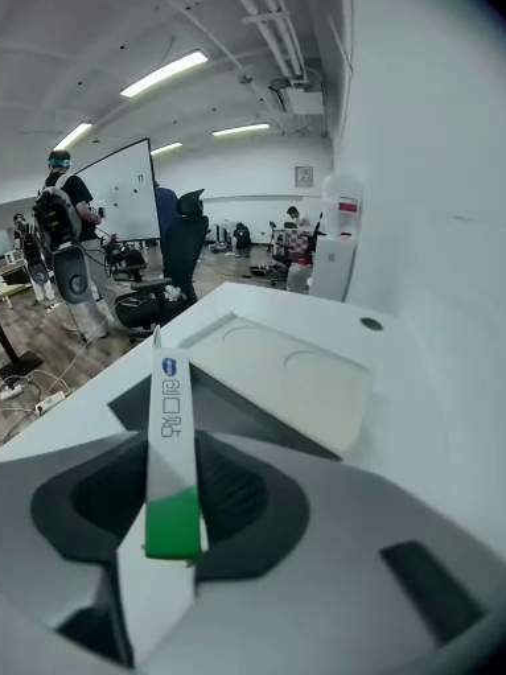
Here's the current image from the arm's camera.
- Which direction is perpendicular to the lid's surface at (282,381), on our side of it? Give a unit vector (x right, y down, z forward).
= [0.07, -0.82, -0.57]
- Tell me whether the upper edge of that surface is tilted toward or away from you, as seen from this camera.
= away
